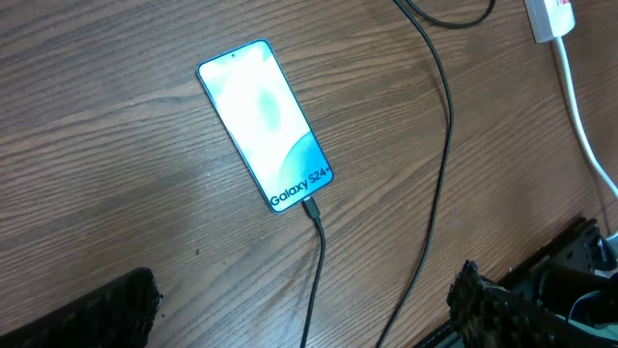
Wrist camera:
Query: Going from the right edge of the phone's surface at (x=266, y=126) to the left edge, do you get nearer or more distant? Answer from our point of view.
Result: Nearer.
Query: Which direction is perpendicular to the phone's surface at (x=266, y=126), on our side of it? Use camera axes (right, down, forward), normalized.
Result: [0.31, 0.03, -0.95]
